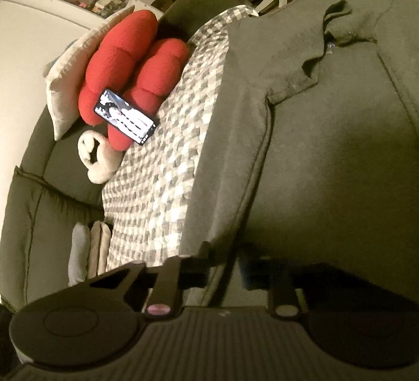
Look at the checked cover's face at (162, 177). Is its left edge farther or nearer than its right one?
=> farther
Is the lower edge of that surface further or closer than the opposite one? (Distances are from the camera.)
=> closer
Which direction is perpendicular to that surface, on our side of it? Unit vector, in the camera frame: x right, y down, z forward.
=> [-0.80, -0.30, -0.52]
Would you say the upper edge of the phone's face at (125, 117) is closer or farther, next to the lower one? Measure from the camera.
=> closer
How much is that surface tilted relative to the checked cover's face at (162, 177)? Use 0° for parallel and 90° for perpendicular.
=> 73 degrees
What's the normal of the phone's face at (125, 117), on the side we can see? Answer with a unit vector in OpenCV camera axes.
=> [-0.04, 0.56, -0.83]
